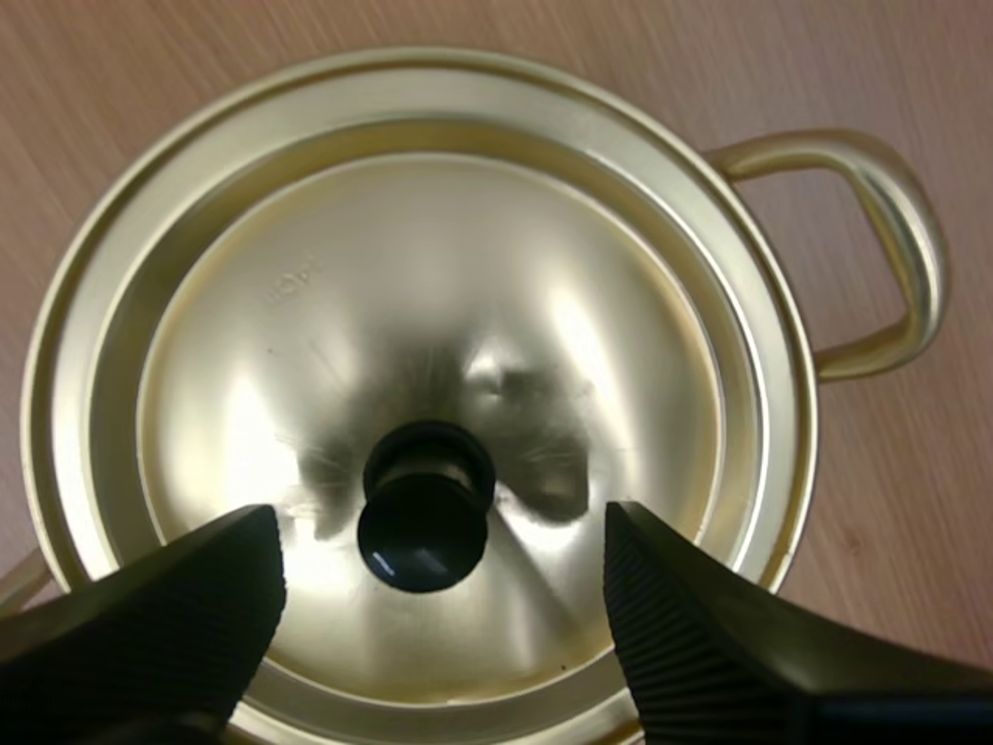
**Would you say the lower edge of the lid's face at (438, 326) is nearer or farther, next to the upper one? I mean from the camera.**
Farther

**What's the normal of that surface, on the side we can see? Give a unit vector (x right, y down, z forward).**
x=0.03, y=0.22, z=-0.98

